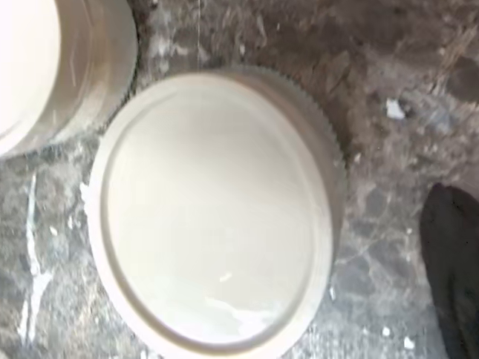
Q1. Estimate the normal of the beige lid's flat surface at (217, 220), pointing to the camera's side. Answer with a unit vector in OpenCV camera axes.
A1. [-0.24, 0.23, -0.94]

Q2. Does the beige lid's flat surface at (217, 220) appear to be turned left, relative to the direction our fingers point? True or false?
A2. true

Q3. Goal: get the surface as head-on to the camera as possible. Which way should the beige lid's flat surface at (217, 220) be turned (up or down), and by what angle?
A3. turn it up by 17 degrees

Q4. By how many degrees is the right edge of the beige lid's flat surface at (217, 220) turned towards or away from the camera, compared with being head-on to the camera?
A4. towards by 17 degrees

